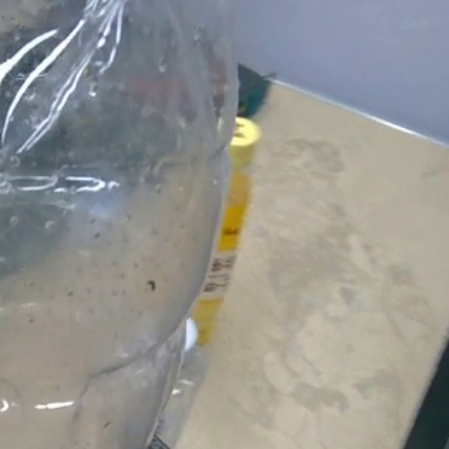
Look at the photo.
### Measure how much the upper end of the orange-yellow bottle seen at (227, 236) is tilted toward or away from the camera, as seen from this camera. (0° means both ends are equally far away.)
38° toward

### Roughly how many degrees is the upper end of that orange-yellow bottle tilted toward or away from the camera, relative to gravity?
8° away

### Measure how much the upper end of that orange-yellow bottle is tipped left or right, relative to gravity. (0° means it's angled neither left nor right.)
4° left

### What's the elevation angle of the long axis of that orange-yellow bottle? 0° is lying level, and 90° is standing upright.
81°

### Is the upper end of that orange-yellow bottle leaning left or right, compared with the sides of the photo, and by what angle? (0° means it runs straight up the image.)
13° right

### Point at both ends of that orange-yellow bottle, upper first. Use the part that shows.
(254, 119) and (201, 344)

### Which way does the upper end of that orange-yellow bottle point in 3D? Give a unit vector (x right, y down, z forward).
(0.16, -0.79, -0.59)

